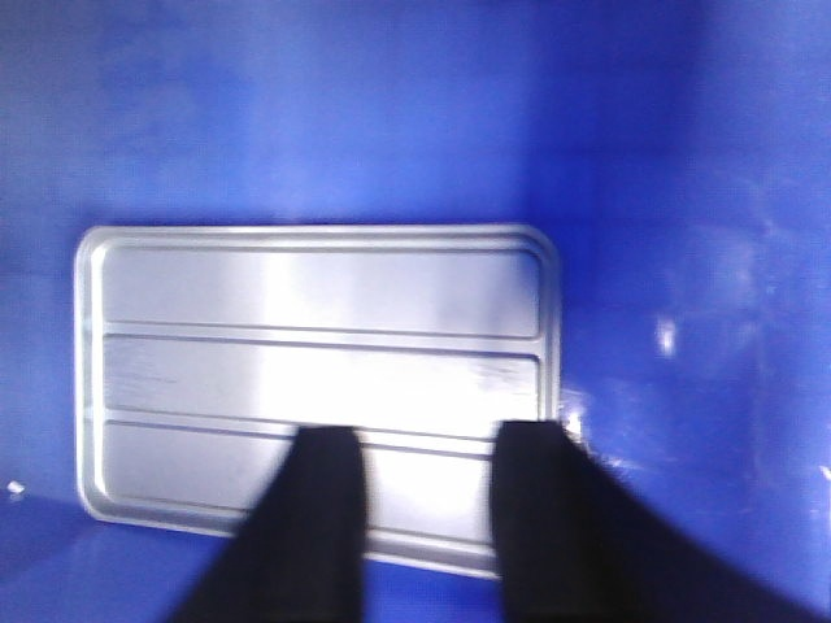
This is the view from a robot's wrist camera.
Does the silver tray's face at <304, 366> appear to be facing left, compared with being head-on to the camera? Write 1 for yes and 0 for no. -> 1
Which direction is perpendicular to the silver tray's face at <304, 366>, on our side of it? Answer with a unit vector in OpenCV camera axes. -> (-0.27, 0.05, -0.96)
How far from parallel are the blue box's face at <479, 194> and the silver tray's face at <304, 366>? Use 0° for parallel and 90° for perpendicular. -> 1 degree
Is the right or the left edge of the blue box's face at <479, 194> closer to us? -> The right edge
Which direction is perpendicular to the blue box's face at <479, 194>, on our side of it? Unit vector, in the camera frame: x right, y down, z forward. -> (-0.28, 0.04, -0.96)
